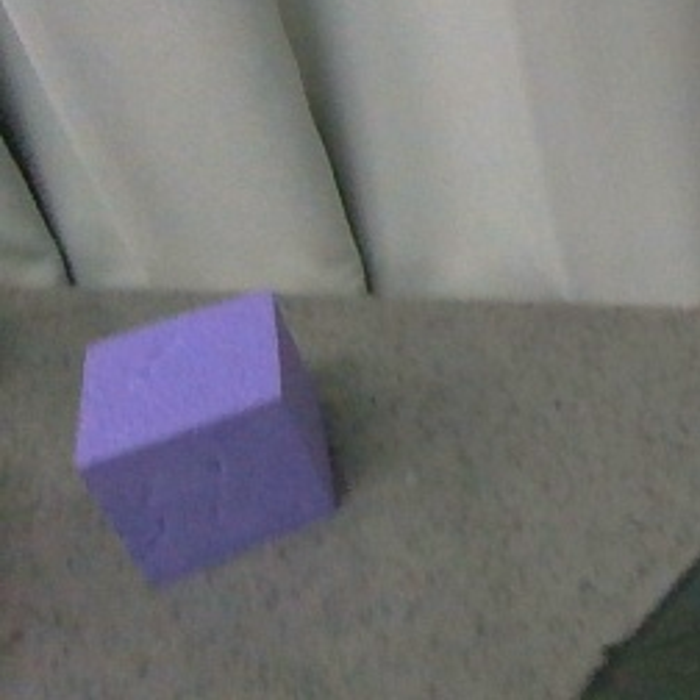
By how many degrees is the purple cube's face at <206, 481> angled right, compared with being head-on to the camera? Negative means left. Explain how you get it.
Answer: Normal (right, down, forward): (0.15, 0.57, -0.81)
Result: 6
